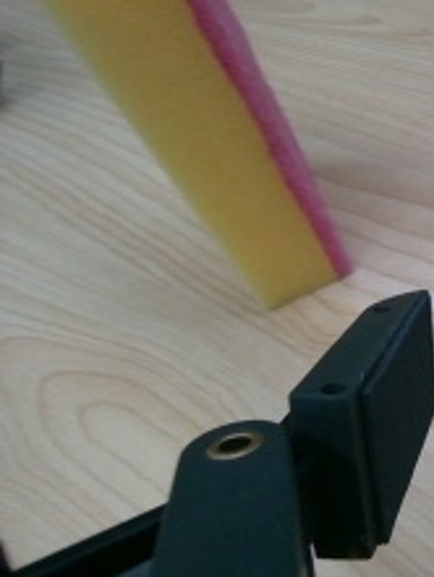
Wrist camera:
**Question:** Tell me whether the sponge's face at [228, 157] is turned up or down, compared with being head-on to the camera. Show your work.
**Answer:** Normal (right, down, forward): (0.12, 0.65, -0.75)
Result: Down

